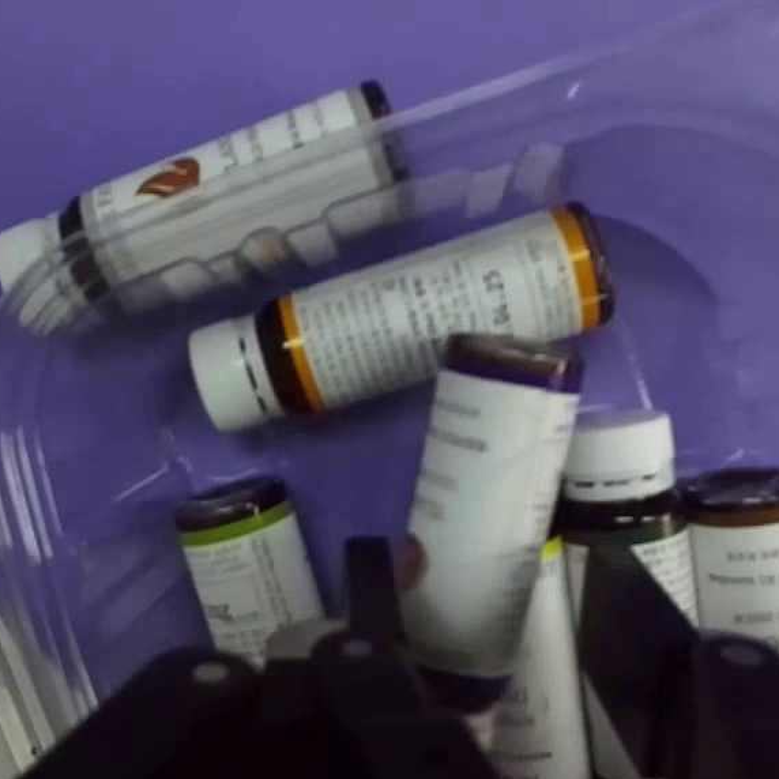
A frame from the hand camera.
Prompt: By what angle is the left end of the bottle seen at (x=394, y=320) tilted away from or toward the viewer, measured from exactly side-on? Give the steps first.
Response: Ends: left (x=198, y=392); right (x=601, y=243)
Axis, right to left (right, down, forward): x=-0.94, y=0.33, z=0.06
Result: 2° away

